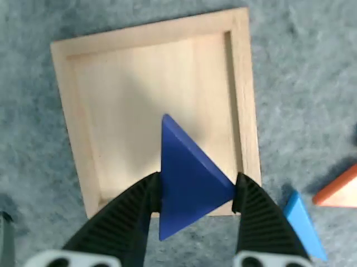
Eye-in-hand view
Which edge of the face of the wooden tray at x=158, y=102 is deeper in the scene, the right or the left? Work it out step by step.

Normal (right, down, forward): x=-0.19, y=0.21, z=-0.96
Result: Left

